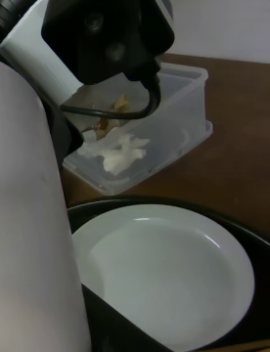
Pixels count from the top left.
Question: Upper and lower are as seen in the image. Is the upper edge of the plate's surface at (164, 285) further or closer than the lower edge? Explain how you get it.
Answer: Normal (right, down, forward): x=-0.23, y=-0.71, z=-0.66
Result: Further

